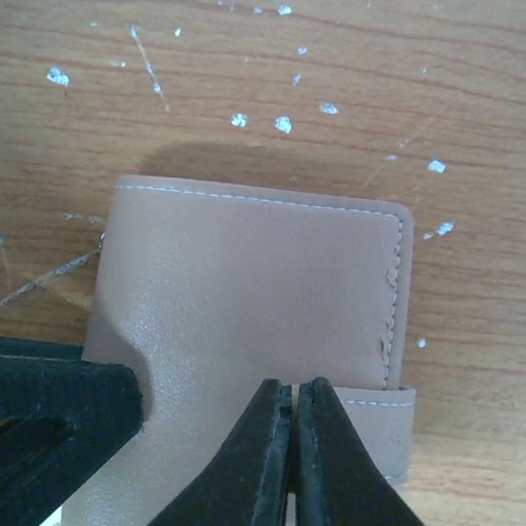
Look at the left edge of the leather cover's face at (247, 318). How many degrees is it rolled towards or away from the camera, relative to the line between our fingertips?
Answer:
Towards the camera by 5°.
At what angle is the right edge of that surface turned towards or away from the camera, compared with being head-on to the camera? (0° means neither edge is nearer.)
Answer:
Towards the camera by 2°.
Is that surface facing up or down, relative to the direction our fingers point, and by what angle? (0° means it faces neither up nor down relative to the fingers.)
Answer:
Up by 30°.
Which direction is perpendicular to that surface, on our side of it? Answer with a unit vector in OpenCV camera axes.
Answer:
(0.00, 0.00, -1.00)
